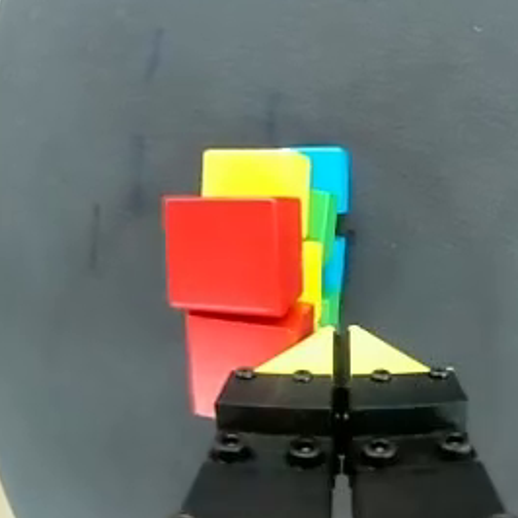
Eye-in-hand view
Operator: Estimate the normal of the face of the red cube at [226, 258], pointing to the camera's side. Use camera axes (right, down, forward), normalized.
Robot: [-0.26, 0.14, -0.96]
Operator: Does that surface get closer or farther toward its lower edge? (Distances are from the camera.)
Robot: farther
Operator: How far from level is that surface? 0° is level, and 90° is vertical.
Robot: 3°
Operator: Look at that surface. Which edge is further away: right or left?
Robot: the left edge
